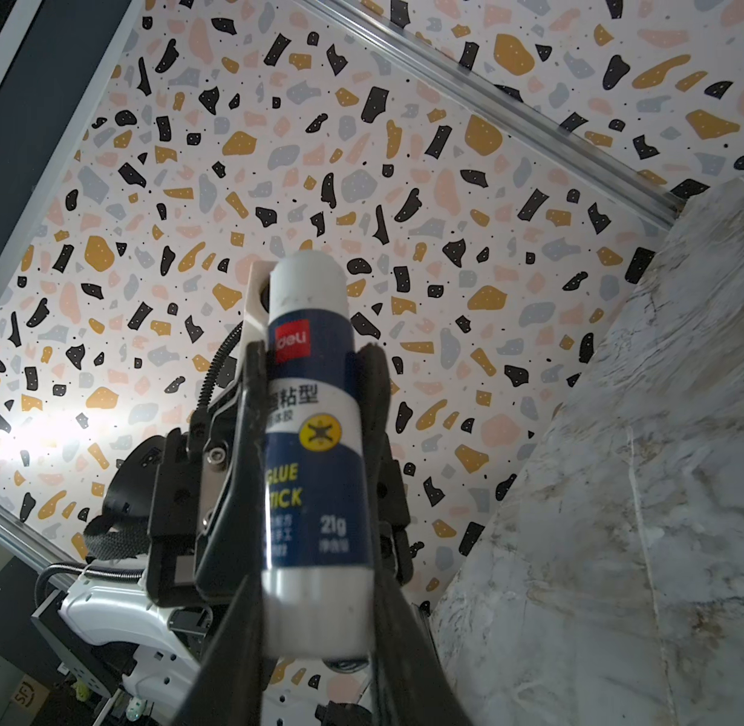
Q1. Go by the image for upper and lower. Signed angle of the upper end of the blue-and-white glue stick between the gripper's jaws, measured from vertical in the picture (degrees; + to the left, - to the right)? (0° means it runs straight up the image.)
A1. 2

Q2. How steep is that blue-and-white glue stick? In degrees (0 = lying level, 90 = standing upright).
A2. 33°

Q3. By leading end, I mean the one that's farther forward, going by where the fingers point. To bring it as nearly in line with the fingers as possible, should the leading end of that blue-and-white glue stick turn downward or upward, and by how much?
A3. turn it 36° down

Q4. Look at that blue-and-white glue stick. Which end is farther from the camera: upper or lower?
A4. upper

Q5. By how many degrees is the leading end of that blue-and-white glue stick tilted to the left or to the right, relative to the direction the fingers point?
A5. 3° left

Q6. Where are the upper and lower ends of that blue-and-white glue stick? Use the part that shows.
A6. column 306, row 250 and column 322, row 660

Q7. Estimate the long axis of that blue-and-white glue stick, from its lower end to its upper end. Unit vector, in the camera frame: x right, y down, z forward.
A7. (-0.10, -0.90, 0.43)

